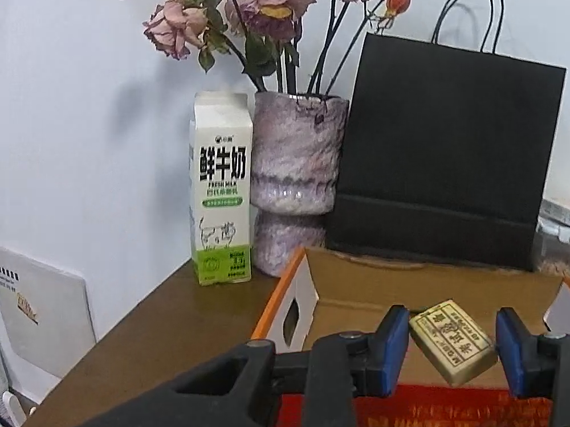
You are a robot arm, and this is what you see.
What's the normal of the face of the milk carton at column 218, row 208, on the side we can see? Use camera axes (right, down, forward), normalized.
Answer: [0.32, 0.29, -0.90]
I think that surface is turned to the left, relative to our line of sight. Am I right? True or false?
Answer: False.
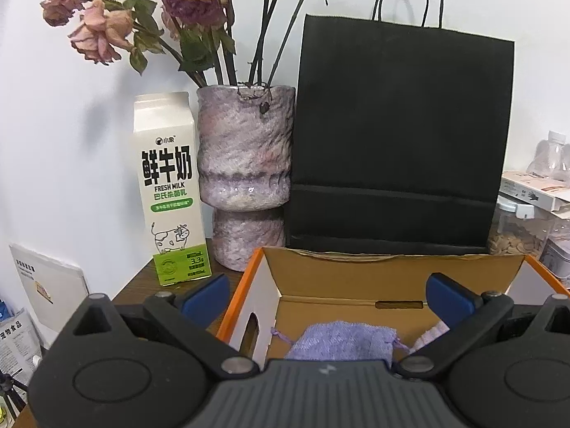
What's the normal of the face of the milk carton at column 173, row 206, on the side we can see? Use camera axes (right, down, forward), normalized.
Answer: [0.42, 0.33, -0.84]
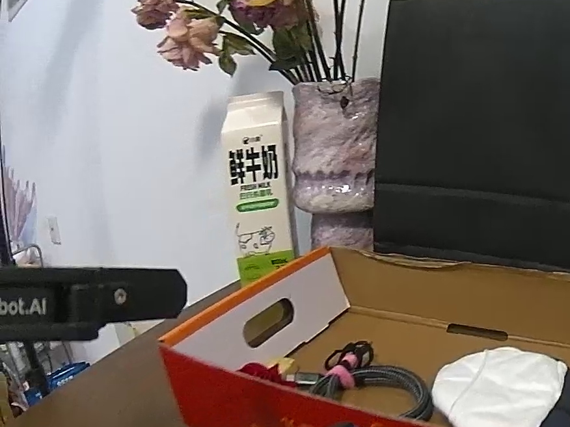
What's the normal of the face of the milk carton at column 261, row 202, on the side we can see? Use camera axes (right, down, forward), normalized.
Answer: [-0.12, 0.21, -0.97]
